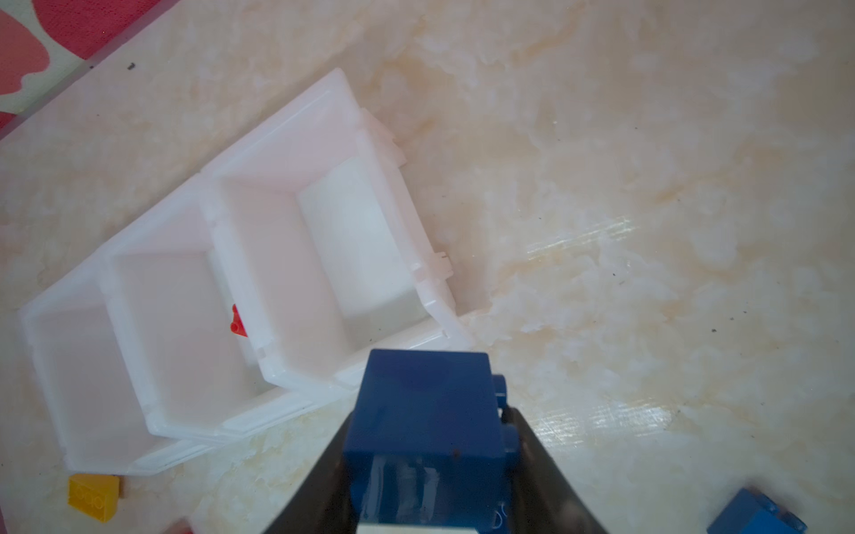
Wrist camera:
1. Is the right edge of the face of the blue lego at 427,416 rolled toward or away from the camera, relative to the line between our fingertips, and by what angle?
away from the camera by 1°
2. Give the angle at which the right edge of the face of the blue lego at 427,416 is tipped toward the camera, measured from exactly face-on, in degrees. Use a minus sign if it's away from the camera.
0
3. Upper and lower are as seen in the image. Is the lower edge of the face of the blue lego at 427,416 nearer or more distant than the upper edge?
nearer
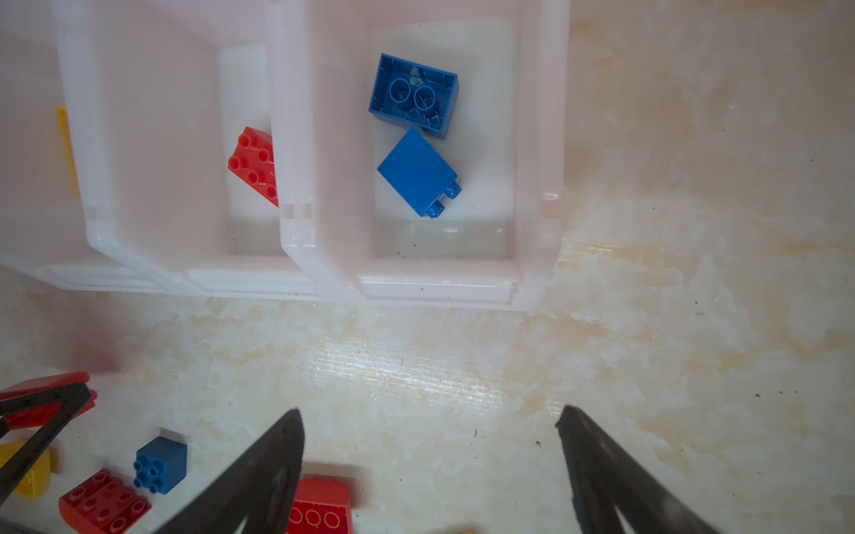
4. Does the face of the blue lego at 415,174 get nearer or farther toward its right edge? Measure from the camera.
nearer
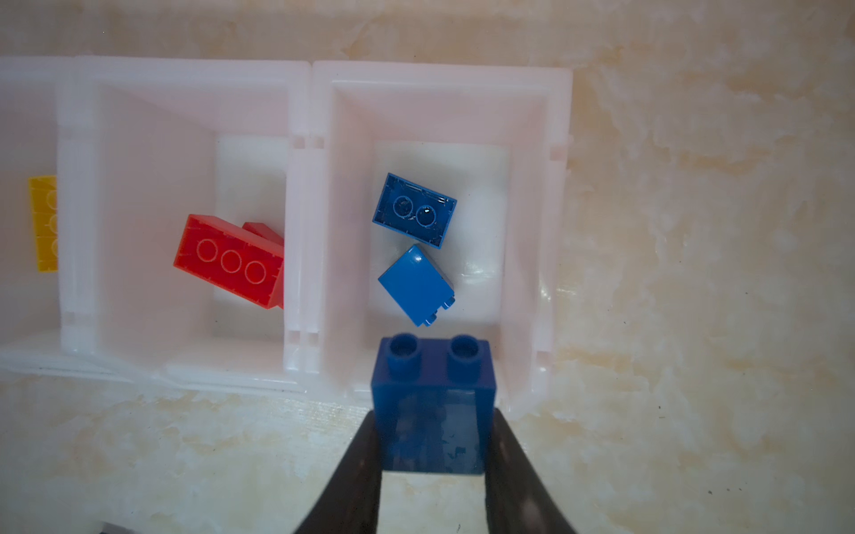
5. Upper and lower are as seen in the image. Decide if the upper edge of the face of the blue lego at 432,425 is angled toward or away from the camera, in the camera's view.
toward the camera
